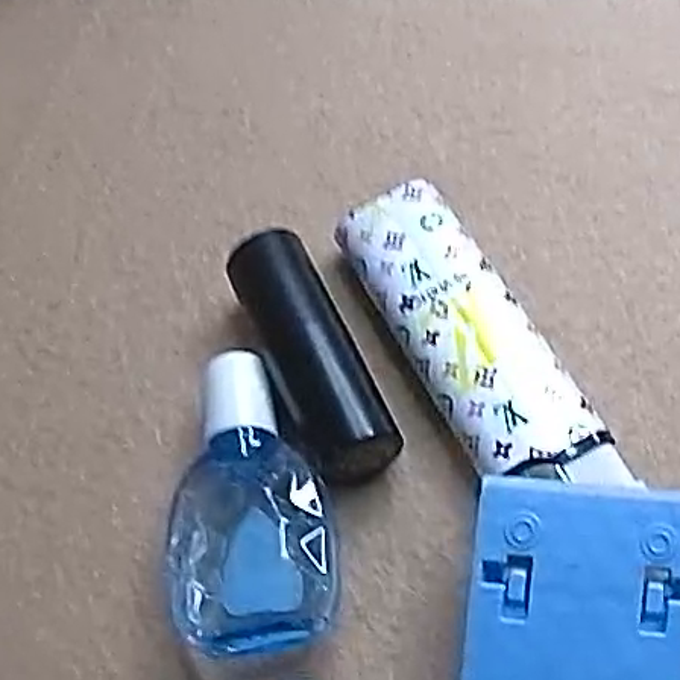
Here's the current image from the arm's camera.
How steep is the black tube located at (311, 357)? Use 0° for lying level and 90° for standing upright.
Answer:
2 degrees
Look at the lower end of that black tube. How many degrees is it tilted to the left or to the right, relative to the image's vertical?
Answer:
24 degrees to the right
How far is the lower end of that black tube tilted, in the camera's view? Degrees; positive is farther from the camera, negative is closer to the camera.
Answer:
-31
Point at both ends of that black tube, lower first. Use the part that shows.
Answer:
(368, 482) and (257, 232)
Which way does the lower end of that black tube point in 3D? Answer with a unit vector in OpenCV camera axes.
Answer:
[0.37, 0.78, -0.51]
